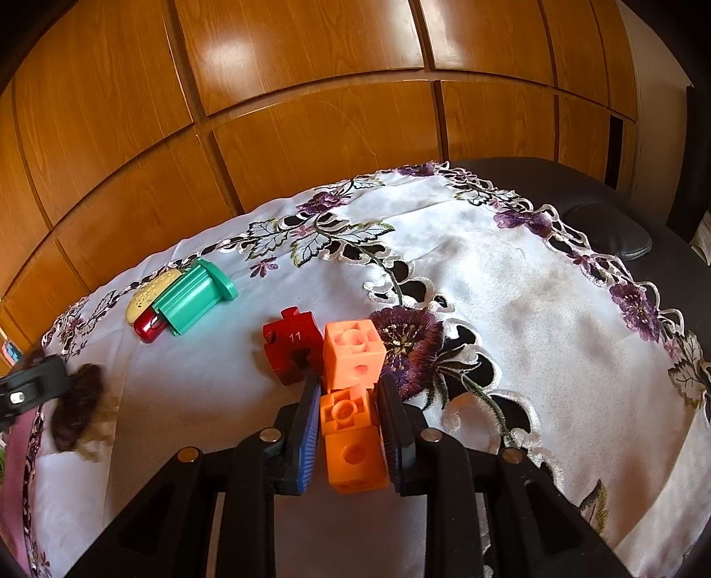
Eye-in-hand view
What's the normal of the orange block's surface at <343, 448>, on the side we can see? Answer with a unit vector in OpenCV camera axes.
(-0.09, -0.61, -0.79)
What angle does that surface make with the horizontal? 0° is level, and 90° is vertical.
13°
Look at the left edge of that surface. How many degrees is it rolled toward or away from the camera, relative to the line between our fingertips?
Away by 7°
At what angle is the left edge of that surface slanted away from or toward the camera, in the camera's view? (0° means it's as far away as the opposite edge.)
Away by 8°
